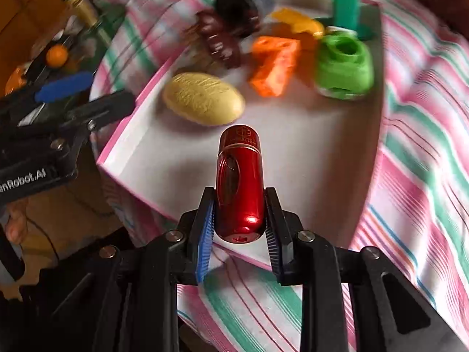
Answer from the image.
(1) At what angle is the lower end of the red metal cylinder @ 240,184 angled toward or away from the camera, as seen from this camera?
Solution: toward by 29°
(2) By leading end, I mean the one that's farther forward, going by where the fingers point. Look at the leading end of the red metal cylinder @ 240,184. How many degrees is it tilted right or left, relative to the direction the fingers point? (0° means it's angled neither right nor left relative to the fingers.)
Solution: 0°
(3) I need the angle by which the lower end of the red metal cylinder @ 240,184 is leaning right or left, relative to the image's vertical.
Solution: 0°
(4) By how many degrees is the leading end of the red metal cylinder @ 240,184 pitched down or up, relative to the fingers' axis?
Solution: up by 35°
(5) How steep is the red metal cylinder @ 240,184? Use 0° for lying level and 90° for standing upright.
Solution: 11°
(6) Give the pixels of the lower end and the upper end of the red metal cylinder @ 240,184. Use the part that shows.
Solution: 240,243 and 239,124
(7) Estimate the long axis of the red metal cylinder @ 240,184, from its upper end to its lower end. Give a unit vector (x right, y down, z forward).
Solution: [-0.01, 0.87, -0.49]
